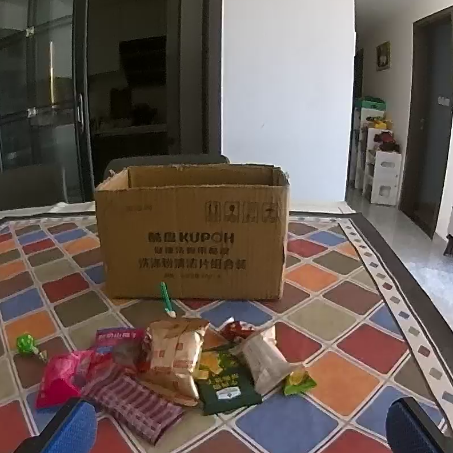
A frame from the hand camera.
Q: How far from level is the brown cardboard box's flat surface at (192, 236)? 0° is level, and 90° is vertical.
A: 89 degrees.
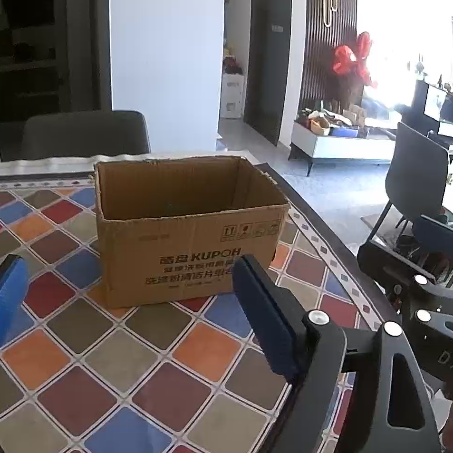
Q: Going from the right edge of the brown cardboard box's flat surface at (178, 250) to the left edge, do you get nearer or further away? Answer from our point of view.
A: Nearer.
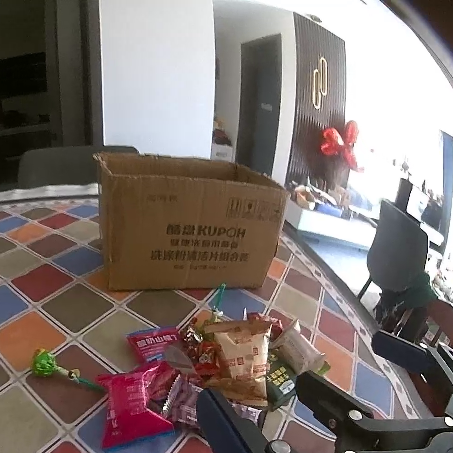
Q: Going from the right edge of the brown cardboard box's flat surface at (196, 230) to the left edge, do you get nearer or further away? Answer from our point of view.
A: Nearer.
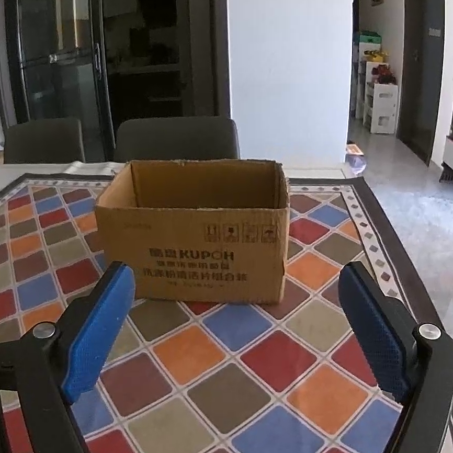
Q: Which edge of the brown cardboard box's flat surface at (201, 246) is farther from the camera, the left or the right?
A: Left.
